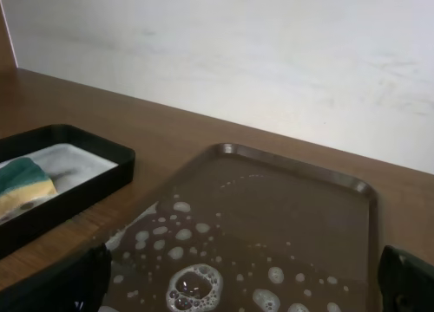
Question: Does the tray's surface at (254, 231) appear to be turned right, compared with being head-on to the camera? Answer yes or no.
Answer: Yes

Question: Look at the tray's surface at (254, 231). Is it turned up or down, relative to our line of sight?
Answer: Up

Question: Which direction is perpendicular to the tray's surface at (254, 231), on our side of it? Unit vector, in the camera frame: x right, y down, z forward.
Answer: [0.07, -0.88, -0.47]

